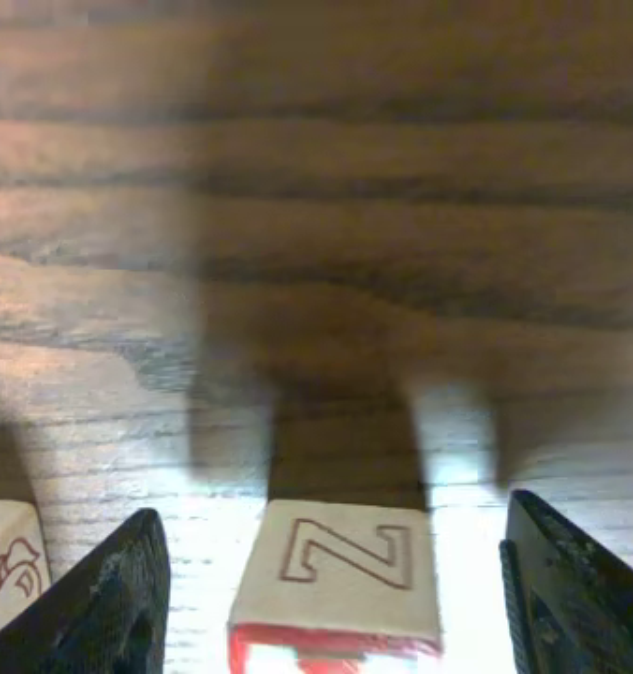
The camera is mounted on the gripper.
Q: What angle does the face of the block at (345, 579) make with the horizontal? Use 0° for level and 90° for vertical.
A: 83°
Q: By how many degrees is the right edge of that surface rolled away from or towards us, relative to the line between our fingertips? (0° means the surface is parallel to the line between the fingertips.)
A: towards by 1°
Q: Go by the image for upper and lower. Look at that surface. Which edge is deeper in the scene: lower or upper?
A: upper
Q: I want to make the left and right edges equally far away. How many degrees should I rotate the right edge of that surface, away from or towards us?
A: 0°
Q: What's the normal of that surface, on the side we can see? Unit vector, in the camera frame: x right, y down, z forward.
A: [-0.02, -0.92, -0.39]
